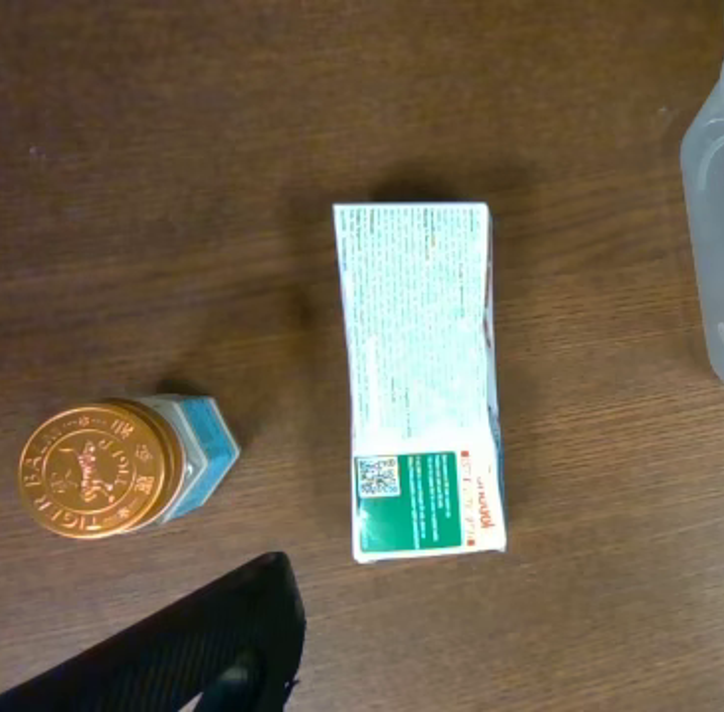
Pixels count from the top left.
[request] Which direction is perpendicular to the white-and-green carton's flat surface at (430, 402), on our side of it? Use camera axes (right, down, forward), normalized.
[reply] (-0.20, 0.01, -0.98)
